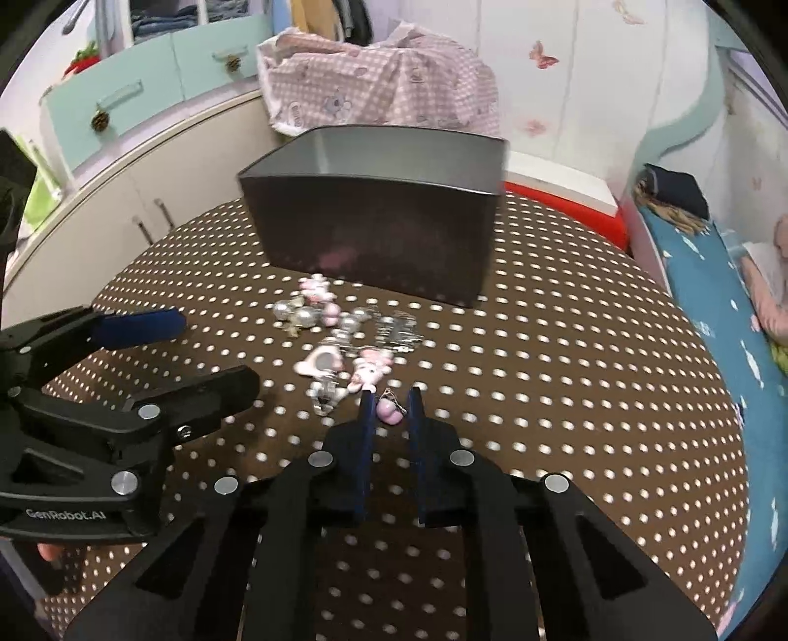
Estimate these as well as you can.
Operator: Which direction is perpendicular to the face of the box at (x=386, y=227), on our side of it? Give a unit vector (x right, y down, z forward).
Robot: x=-0.33, y=0.74, z=-0.59
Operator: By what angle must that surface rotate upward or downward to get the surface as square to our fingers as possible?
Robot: Turn it 39° up.
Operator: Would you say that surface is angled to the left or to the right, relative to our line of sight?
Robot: Left.
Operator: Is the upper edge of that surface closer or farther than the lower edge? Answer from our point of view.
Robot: Closer.
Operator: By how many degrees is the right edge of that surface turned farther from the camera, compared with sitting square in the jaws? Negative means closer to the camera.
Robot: -20
